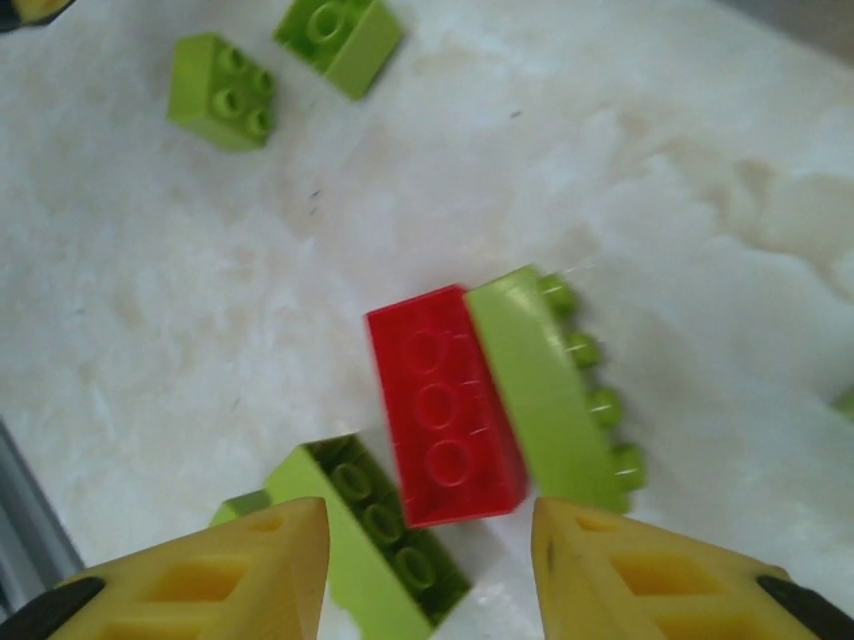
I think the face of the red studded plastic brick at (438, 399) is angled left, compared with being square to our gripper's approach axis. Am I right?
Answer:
yep
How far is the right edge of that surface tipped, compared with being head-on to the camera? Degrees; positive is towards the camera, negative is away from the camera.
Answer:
20
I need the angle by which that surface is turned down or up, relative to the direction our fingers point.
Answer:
up by 31°
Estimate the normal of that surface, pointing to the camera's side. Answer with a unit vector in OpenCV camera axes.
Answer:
x=-0.36, y=-0.09, z=-0.93
